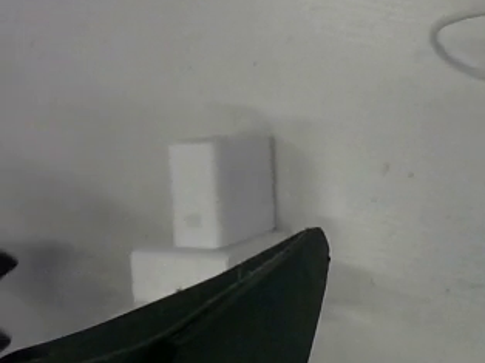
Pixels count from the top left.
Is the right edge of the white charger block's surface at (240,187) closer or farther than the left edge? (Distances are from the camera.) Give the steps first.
Normal (right, down, forward): [0.84, -0.02, -0.55]
Result: Farther.

